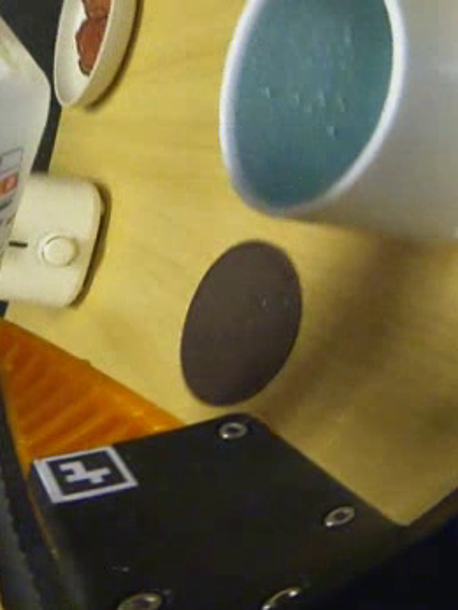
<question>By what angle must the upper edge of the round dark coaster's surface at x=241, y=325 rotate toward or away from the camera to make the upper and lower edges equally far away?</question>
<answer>turn it 1° toward the camera</answer>
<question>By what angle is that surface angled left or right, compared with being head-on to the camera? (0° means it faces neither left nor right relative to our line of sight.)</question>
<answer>52° left</answer>
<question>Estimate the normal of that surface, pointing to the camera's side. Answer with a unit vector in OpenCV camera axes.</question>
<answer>x=-0.81, y=-0.03, z=-0.59</answer>
